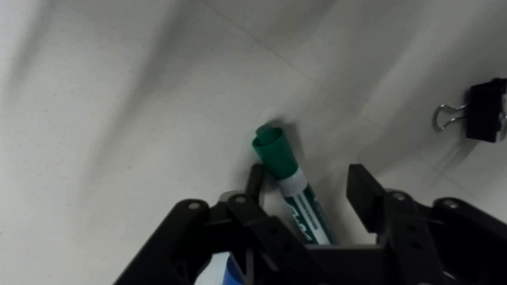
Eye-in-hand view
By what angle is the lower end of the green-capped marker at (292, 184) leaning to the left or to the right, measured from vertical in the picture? Right by 26 deg.
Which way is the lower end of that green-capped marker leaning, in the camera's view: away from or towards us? Away.
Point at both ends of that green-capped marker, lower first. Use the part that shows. (324, 248) and (262, 125)
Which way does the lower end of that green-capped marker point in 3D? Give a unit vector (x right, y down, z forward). (0.43, 0.81, 0.40)
